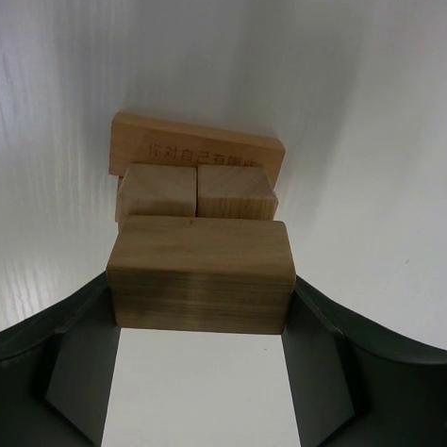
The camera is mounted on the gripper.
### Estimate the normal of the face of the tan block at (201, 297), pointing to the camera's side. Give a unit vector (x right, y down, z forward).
(0.01, 0.53, -0.85)

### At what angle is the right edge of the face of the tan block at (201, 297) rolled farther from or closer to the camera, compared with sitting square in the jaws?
2 degrees closer to the camera

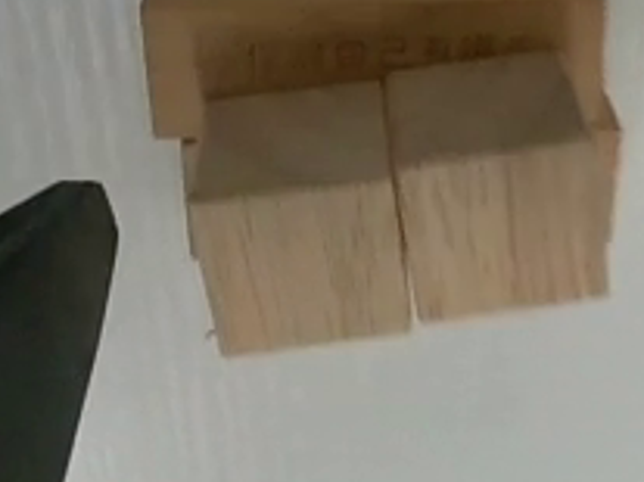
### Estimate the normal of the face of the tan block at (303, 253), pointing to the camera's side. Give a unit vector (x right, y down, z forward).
(0.10, 0.58, -0.81)

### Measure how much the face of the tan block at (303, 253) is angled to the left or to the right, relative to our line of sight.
6 degrees to the right

